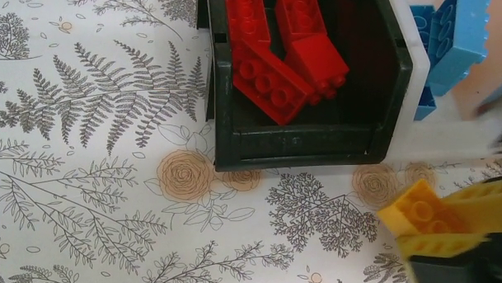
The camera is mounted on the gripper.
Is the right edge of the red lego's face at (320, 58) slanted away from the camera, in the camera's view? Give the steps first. Normal (right, down, forward): [0.17, -0.46, -0.87]
Result: Yes.
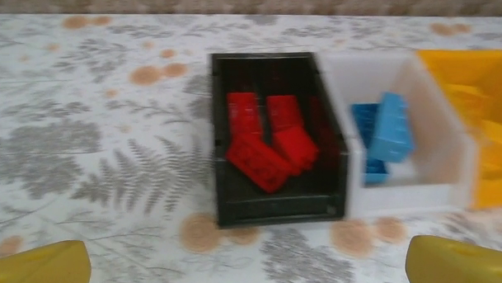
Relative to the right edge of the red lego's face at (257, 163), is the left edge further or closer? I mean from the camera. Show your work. Normal (right, down, forward): [-0.51, 0.17, -0.84]
Result: Further.
